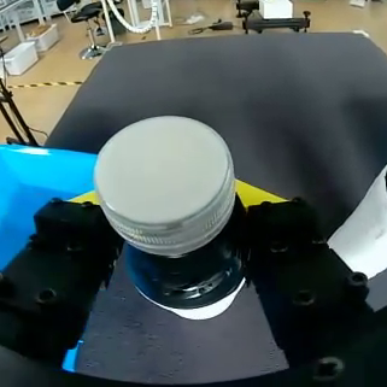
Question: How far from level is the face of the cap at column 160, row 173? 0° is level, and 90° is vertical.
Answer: 10 deg

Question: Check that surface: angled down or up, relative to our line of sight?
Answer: up

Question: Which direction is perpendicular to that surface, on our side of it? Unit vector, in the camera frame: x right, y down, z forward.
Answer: x=-0.03, y=-0.38, z=-0.93

